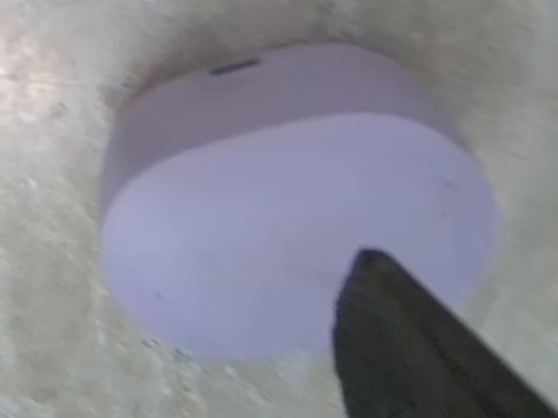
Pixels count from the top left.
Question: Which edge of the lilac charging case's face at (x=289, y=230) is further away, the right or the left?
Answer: The right edge

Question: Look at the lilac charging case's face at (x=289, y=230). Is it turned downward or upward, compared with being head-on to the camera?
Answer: Downward

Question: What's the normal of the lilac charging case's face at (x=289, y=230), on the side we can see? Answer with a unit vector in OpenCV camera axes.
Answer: x=0.16, y=0.64, z=-0.75

